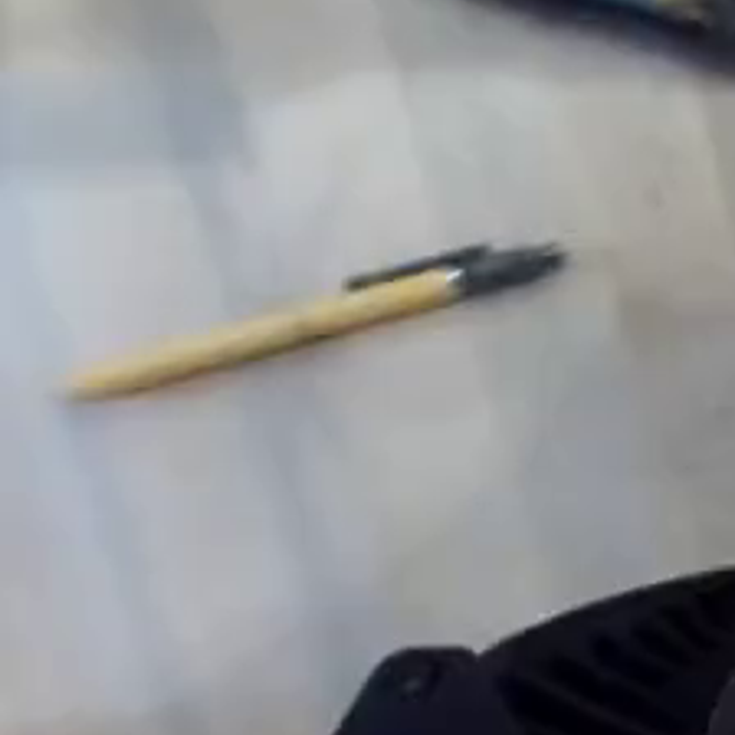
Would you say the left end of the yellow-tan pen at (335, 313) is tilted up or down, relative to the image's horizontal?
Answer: down
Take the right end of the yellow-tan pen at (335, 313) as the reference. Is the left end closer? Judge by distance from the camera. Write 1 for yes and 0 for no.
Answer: 0
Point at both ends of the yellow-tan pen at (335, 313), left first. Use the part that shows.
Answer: (71, 393) and (559, 246)
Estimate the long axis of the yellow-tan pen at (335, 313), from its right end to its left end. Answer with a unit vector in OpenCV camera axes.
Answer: x=-0.91, y=0.35, z=0.24
